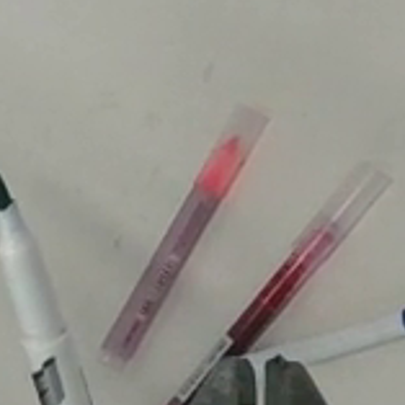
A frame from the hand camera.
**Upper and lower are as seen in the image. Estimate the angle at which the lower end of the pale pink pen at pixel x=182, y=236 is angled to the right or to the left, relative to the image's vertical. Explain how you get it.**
Ends: lower x=109, y=363; upper x=255, y=109
Result: to the left by 30°

